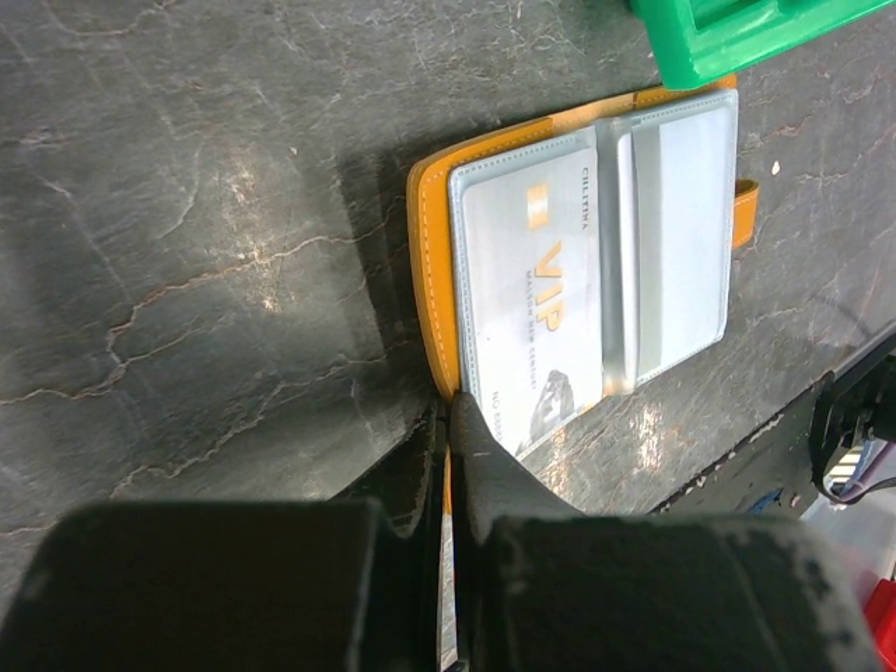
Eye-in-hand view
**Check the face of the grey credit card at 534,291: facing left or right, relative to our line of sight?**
right

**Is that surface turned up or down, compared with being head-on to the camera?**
down

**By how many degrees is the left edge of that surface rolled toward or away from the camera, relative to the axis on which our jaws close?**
39° toward the camera

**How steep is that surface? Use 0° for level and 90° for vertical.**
2°

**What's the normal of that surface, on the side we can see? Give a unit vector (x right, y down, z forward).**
[0.63, 0.26, -0.74]

